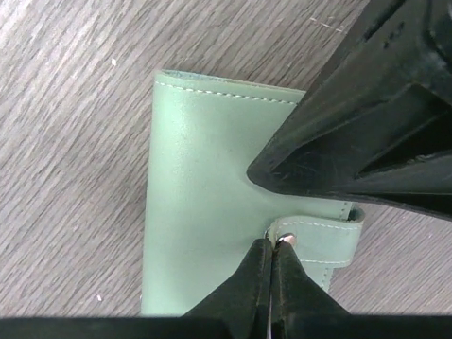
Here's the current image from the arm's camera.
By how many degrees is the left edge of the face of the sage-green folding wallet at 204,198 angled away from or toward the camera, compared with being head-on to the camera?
4° away
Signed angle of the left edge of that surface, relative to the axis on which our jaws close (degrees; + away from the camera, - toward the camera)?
-5
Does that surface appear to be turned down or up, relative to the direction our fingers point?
Up
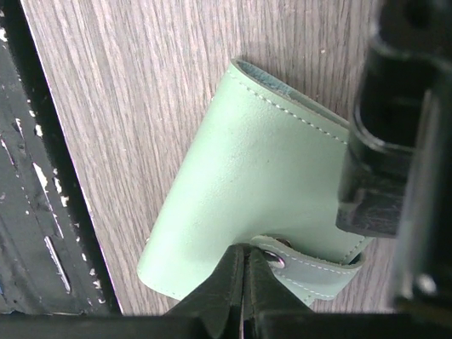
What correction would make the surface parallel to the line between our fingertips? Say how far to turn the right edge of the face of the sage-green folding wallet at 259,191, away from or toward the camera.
Turn it 5° away from the camera
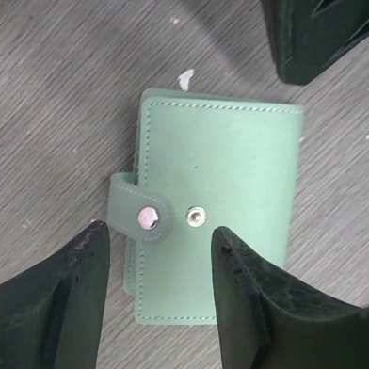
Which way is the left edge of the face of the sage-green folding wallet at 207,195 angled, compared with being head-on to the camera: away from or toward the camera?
Toward
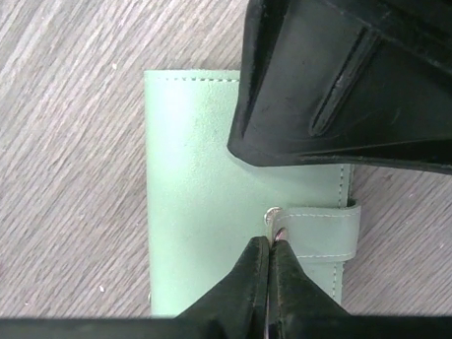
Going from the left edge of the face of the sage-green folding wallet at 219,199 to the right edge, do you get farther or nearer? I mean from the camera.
Nearer
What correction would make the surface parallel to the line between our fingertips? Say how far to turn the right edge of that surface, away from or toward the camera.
Turn it 1° away from the camera
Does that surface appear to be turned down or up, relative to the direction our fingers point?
Up
